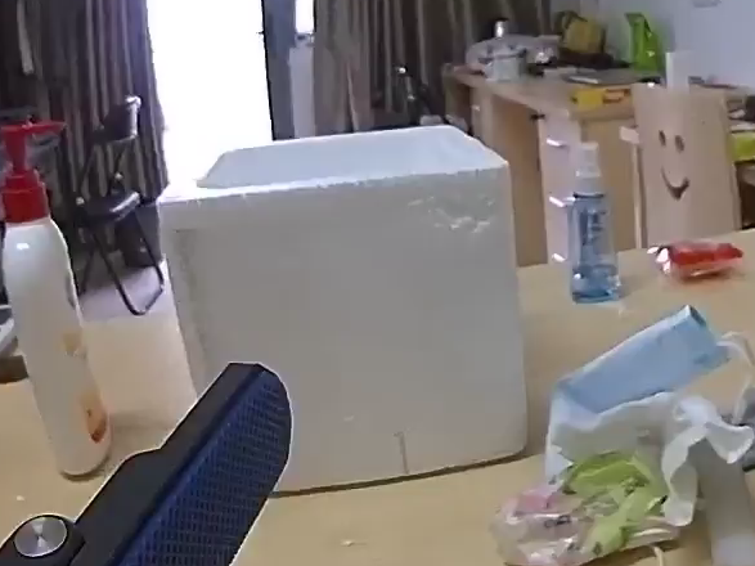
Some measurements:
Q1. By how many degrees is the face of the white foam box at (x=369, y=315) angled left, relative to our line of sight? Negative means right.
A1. -5

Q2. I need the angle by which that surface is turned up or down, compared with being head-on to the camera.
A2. Down by 20 degrees.

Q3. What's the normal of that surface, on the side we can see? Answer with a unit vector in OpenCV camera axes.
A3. (0.09, 0.30, -0.95)

